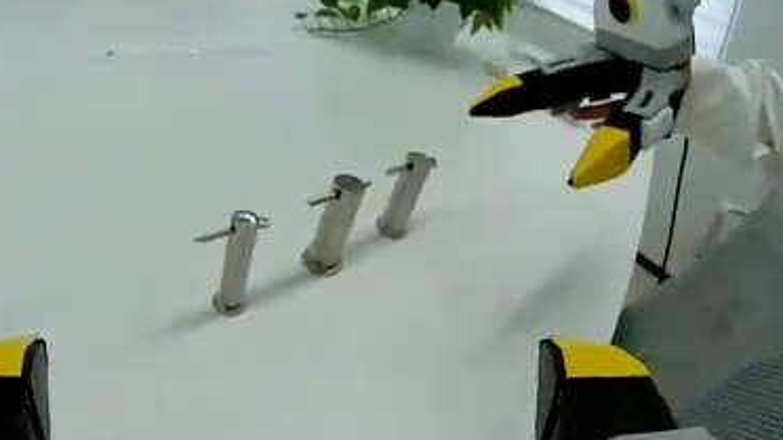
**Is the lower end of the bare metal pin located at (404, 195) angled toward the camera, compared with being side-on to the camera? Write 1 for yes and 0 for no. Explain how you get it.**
Ends: lower (387, 237); upper (420, 152)
Axis, upper to lower (right, down, forward): (-0.32, 0.82, 0.48)
Result: 0

